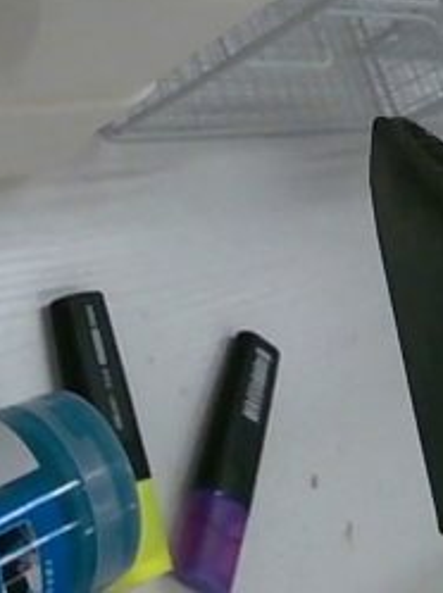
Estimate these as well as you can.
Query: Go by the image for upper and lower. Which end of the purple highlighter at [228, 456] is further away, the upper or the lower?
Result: the upper end
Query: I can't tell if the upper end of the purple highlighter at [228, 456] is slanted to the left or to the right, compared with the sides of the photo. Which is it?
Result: to the right
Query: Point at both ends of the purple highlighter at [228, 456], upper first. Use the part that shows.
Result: [258, 334] and [196, 591]
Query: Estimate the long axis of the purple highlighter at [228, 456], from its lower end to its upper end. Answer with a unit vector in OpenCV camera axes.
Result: x=0.24, y=-0.83, z=0.50
